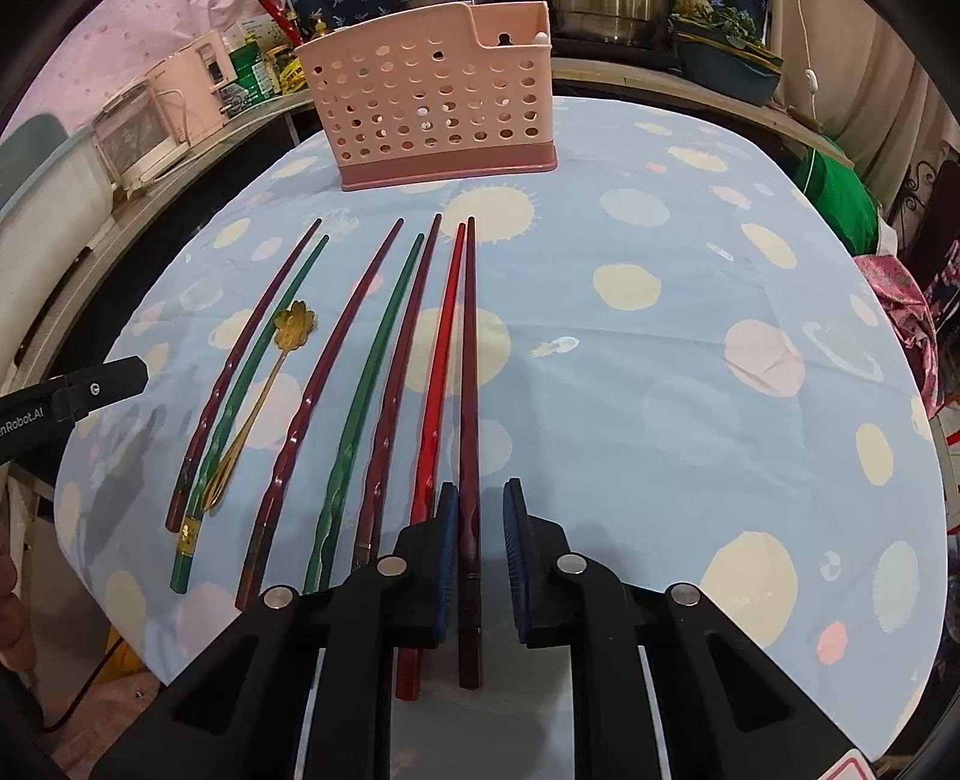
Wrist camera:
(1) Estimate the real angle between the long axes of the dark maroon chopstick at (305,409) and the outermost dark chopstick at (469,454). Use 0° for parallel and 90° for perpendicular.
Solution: 10 degrees
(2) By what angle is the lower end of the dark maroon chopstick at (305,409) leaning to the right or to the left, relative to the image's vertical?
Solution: left by 22 degrees
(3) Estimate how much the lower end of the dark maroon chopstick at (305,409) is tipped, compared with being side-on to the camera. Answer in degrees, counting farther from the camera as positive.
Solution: -27
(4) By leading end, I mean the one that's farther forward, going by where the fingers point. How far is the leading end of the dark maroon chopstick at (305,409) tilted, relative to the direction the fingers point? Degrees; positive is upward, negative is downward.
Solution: 46
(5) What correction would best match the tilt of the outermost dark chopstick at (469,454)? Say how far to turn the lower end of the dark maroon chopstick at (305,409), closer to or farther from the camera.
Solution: turn it closer to the camera by 6 degrees
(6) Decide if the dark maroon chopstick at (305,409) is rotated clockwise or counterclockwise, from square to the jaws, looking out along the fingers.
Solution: CW
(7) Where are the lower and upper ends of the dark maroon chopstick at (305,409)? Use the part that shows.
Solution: (244,611) and (401,219)
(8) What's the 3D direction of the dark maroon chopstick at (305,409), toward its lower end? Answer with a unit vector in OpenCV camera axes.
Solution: x=-0.17, y=0.84, z=-0.51
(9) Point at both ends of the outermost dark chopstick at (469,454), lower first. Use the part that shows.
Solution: (470,689) and (472,217)
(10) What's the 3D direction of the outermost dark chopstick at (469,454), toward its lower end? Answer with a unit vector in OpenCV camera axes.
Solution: x=0.01, y=0.85, z=-0.53
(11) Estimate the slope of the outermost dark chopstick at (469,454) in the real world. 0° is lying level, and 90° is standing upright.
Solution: 0 degrees
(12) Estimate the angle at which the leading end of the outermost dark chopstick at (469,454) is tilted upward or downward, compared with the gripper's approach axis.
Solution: up by 45 degrees
